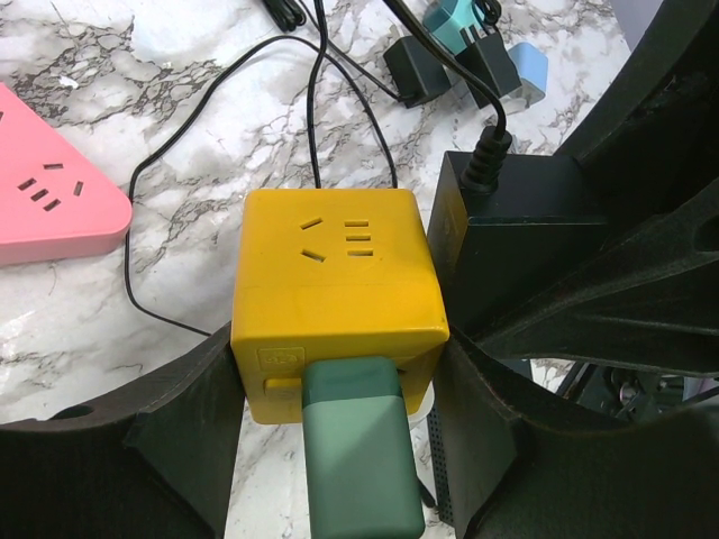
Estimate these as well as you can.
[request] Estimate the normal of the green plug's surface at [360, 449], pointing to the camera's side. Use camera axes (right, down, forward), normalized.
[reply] [0.07, -0.66, -0.75]
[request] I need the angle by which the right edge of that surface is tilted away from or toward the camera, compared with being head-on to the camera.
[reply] away by 4°
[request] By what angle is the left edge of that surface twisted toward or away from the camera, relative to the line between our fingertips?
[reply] toward by 4°
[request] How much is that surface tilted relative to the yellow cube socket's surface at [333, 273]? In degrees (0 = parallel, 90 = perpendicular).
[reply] 1°
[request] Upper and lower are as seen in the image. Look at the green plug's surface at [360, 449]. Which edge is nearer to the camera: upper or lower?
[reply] lower
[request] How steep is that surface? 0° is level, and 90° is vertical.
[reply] 41°
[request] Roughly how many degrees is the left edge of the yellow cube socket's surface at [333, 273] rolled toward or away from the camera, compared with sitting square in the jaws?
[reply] toward by 4°
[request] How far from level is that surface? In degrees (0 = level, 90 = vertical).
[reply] 40°
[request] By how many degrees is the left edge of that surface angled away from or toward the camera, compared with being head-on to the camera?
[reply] toward by 2°
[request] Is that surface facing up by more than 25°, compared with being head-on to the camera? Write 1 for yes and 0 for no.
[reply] 1
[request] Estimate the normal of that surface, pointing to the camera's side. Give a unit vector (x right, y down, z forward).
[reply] [0.07, -0.65, -0.76]
